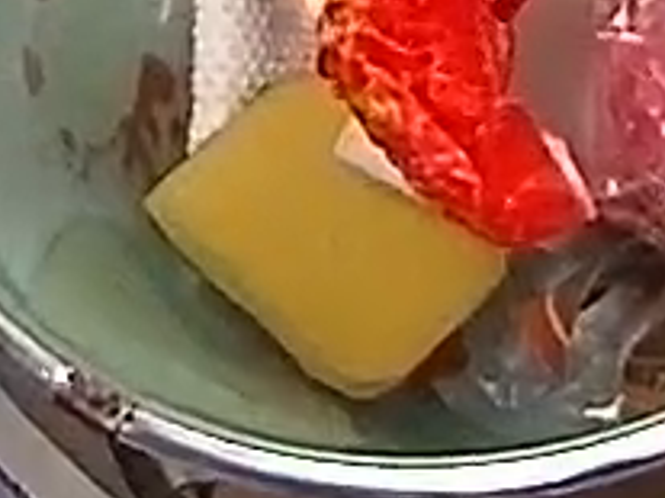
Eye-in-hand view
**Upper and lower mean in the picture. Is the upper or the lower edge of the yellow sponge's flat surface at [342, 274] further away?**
Lower

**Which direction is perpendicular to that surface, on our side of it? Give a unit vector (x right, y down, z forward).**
x=0.00, y=0.29, z=-0.96

